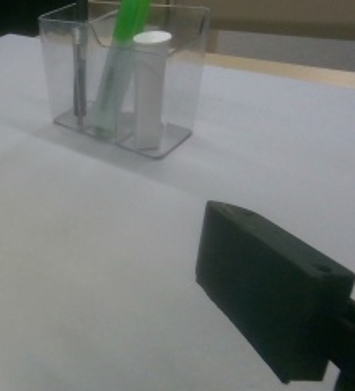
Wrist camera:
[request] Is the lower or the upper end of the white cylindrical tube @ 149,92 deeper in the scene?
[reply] lower
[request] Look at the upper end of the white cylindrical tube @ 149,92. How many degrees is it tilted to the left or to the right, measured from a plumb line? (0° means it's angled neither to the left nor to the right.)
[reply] 3° left
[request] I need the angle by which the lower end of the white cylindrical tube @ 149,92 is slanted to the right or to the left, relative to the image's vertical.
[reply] 1° left
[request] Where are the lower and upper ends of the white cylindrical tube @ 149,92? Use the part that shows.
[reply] 149,149 and 150,31
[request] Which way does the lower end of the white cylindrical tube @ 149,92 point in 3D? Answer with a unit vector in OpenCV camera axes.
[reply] x=-0.06, y=0.77, z=0.64
